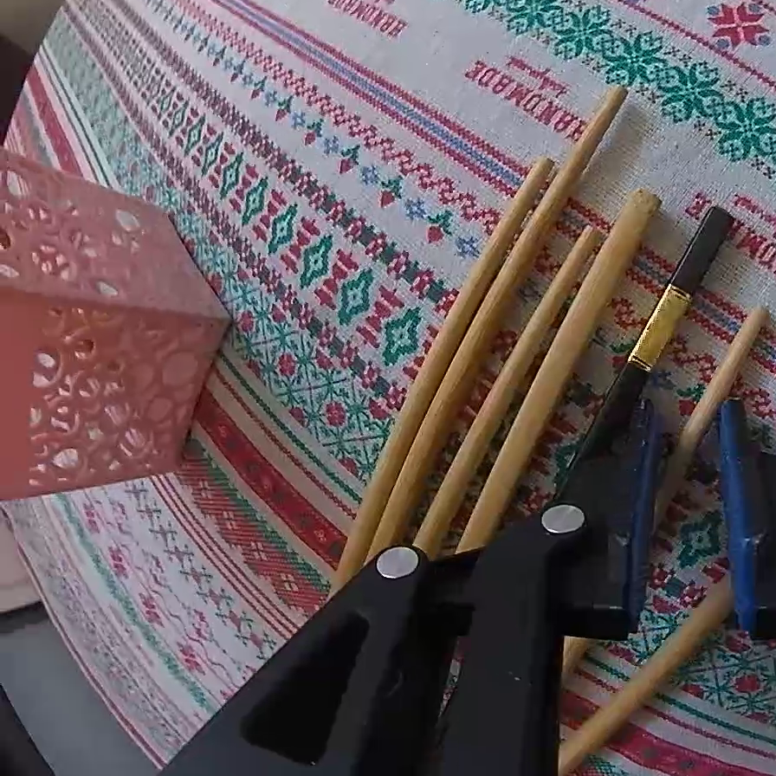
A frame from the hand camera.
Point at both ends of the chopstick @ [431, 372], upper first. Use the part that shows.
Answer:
[550, 158] and [340, 594]
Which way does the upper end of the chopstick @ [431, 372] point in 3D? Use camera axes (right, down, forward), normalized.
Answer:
x=0.42, y=-0.85, z=-0.32
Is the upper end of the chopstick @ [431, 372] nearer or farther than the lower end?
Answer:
Nearer.
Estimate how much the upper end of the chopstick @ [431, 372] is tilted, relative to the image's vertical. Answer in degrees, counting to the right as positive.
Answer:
26
